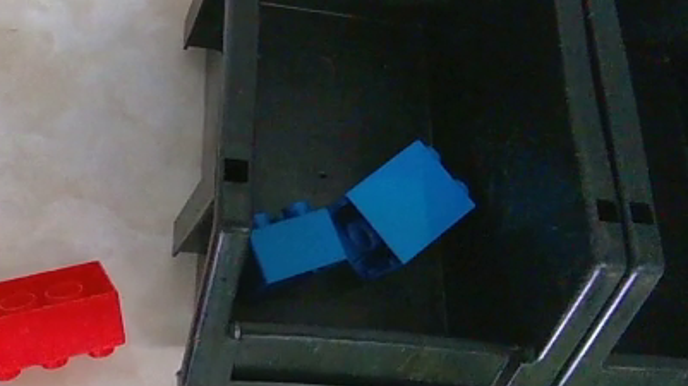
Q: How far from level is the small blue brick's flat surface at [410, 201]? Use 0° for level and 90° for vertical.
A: 1 degree
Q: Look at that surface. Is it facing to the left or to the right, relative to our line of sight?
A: to the right
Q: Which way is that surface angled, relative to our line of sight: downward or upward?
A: upward
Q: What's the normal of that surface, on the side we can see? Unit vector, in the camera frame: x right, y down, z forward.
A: (0.38, -0.35, -0.86)
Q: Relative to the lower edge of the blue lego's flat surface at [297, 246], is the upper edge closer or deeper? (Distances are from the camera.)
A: deeper
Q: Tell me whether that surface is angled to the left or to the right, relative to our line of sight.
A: to the right
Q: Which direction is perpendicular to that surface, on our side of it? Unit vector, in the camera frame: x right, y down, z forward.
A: (0.40, -0.31, -0.87)
